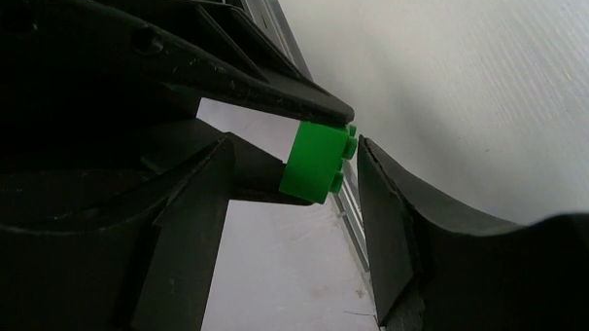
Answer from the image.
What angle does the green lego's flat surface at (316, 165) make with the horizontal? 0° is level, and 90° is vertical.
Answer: 39 degrees.
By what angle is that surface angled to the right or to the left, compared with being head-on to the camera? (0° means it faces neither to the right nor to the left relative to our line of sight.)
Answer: Left by 5 degrees.
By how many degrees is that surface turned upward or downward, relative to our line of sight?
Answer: Down by 22 degrees.
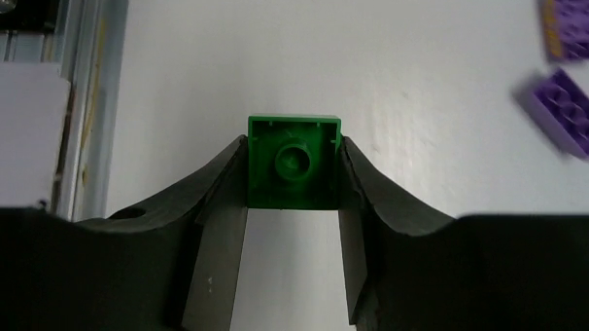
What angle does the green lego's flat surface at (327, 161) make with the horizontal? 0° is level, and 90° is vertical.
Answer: 9 degrees.
